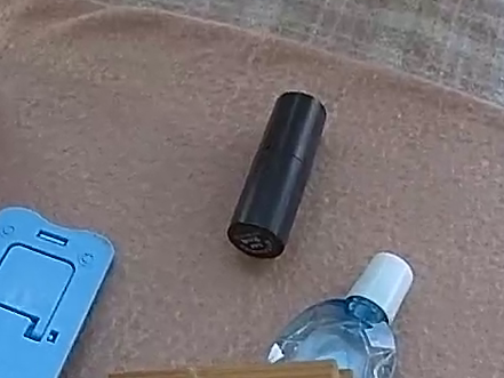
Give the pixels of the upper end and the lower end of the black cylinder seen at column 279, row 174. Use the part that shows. column 307, row 94 and column 249, row 255
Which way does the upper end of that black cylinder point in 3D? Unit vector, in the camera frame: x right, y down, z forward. [0.30, -0.78, 0.54]
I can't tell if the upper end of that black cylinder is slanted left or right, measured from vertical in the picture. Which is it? right
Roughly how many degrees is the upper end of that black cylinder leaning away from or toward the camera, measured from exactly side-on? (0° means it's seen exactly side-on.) away by 35°
